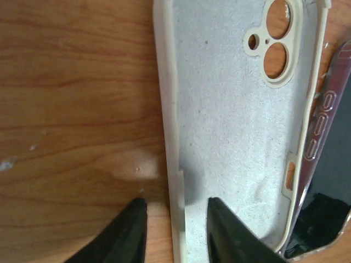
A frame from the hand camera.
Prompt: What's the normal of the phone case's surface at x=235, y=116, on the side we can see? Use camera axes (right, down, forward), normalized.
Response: (0.41, 0.29, -0.86)

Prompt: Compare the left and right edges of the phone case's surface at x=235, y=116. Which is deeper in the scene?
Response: Right.

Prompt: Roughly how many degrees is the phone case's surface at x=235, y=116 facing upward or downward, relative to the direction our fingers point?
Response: 6° up.

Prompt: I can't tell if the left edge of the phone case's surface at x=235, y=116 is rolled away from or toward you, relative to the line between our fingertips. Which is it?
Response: Toward.

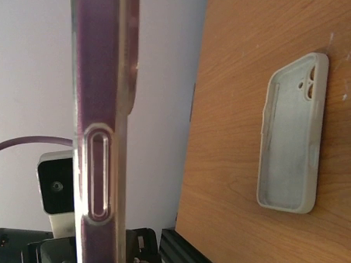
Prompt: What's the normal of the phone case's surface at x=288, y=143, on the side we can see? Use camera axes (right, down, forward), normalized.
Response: (-0.95, -0.17, -0.27)

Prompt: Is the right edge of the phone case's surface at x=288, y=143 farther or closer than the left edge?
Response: Closer.

